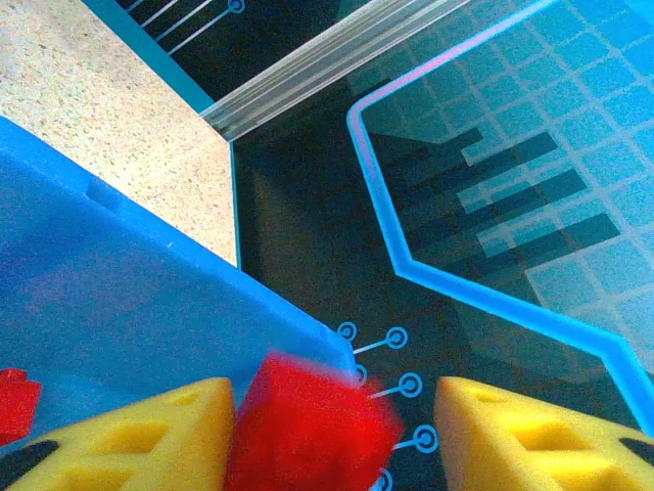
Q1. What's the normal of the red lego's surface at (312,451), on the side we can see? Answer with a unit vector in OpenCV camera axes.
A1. (0.05, 0.01, -1.00)

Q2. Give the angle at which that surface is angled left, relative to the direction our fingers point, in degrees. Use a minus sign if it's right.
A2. -4

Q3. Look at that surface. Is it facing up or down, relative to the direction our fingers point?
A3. up

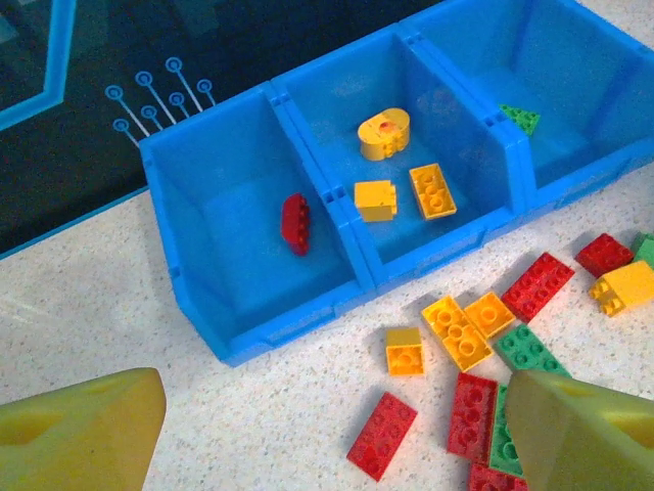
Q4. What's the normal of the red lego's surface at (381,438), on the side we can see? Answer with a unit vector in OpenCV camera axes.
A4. (-0.14, -0.42, -0.90)

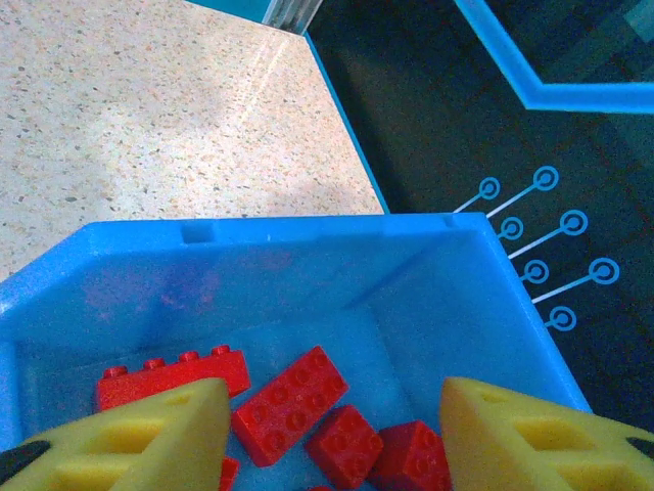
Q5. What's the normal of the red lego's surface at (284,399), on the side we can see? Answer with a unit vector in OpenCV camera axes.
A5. (0.52, -0.47, -0.71)

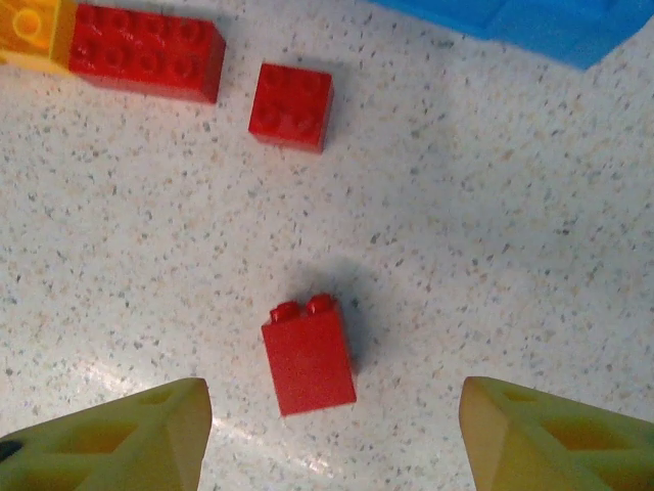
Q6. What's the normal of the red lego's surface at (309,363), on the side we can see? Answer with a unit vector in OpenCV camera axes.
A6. (-0.06, 0.00, -1.00)

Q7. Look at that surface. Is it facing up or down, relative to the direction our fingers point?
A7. up

